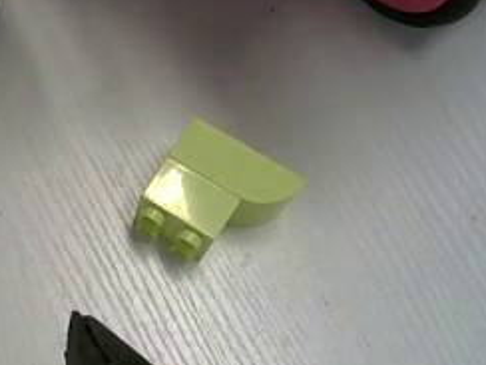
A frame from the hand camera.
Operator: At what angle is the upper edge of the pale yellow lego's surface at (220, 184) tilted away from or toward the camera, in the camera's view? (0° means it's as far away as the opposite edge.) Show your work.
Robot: Normal (right, down, forward): [0.19, -0.34, -0.92]
Result: 20° away from the camera
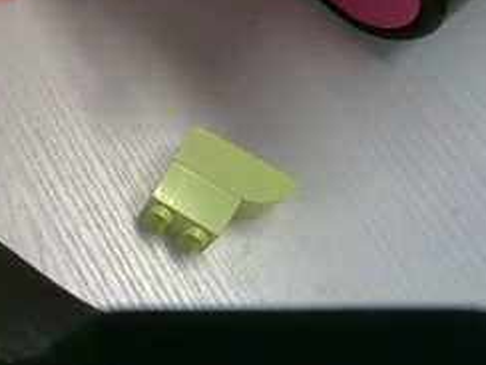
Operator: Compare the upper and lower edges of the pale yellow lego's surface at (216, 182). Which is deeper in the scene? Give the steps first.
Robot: Normal (right, down, forward): [0.23, -0.28, -0.93]
Result: the upper edge
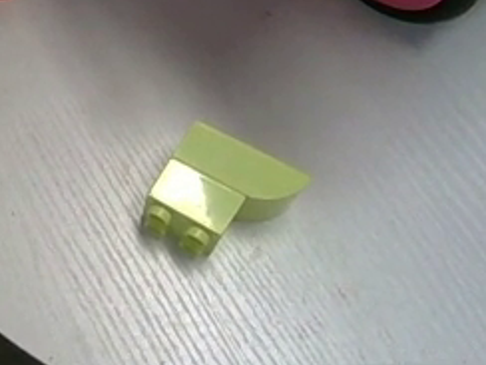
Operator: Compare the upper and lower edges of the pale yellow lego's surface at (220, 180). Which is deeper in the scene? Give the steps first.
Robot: Normal (right, down, forward): [0.16, -0.33, -0.93]
Result: the upper edge
